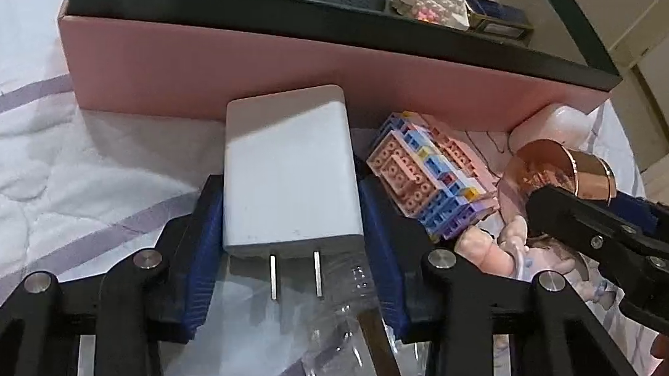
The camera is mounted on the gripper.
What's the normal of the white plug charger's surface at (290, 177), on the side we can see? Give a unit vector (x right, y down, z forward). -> (-0.13, -0.32, -0.94)
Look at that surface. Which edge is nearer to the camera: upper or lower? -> Lower.
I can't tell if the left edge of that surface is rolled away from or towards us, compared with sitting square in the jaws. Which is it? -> Away.
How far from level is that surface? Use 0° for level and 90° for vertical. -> 32 degrees.
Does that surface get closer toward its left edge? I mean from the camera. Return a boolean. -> False
